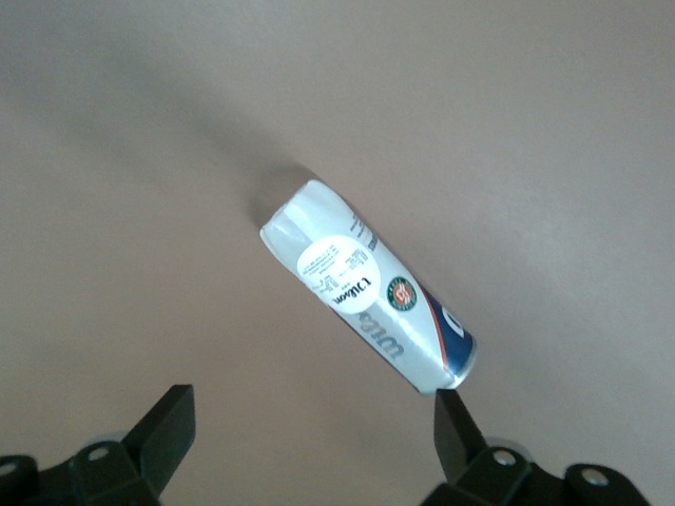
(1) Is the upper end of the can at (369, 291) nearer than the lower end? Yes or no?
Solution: Yes
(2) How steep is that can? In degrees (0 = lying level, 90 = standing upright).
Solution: 1 degree
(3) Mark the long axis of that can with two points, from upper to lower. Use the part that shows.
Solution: (285, 202) and (458, 384)
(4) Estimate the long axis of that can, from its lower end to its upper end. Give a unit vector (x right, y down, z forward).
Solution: (-0.67, -0.71, -0.19)
